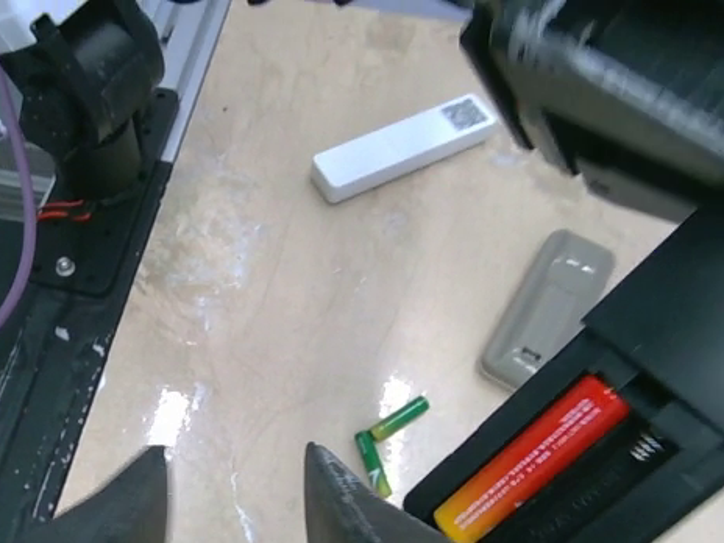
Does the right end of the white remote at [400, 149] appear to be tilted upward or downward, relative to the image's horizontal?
Upward.

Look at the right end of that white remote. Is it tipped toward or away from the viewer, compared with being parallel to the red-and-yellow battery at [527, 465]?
Away from the viewer.

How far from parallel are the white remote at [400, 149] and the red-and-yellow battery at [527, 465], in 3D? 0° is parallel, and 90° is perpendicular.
34°.

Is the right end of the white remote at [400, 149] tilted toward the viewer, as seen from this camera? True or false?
False.

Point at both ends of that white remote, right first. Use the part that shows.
[494, 111] and [314, 184]

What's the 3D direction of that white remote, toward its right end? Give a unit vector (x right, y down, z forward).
[0.84, -0.36, 0.40]

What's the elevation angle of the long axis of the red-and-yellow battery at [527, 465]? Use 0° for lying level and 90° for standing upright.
31°.

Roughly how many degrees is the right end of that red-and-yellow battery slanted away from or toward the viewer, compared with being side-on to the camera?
Toward the viewer by 3°.

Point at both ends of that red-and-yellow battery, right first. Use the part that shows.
[612, 389] and [447, 535]

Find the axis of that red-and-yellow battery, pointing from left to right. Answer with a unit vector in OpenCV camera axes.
[0.68, -0.73, -0.01]

